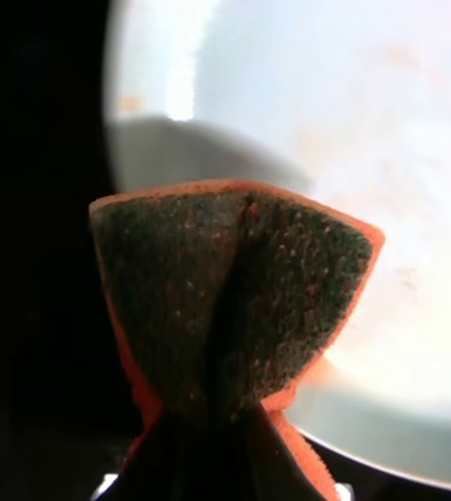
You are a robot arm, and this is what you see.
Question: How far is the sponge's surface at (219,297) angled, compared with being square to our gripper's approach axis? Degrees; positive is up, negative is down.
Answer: 35

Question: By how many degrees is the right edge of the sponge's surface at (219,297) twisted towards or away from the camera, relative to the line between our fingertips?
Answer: 2 degrees towards the camera

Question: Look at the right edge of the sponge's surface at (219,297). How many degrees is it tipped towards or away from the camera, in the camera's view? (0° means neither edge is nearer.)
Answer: 1 degree towards the camera

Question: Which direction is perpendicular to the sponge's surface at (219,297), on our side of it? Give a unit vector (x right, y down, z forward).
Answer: x=0.00, y=-0.16, z=-0.99

